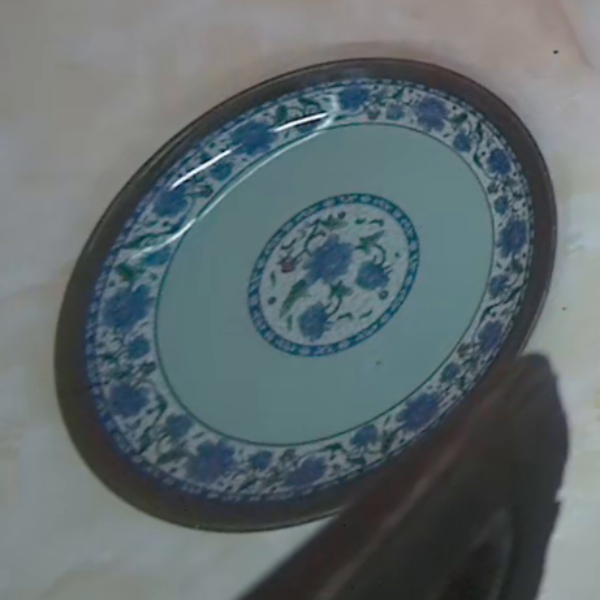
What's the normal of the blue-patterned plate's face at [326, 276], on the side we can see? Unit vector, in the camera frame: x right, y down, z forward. x=-0.30, y=-0.16, z=-0.94
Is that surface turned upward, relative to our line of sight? Yes
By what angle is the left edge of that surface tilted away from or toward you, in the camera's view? 17 degrees away from me
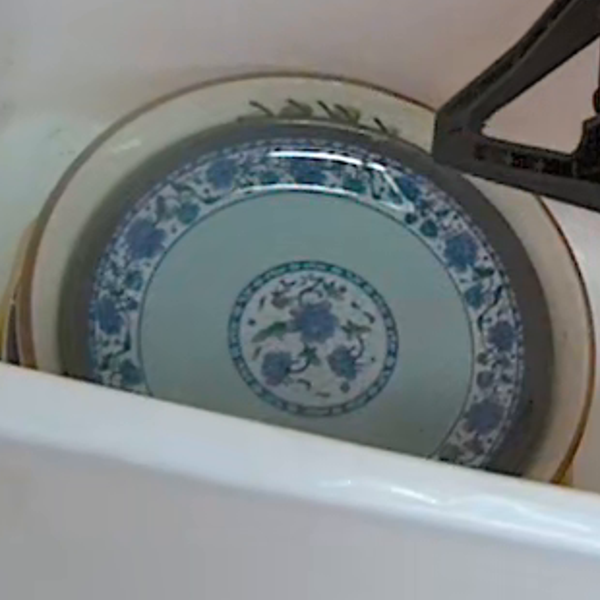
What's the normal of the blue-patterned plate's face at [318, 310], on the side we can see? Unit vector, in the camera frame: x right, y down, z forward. x=0.21, y=-0.50, z=-0.84
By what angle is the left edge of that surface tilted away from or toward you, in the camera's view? 15 degrees toward me
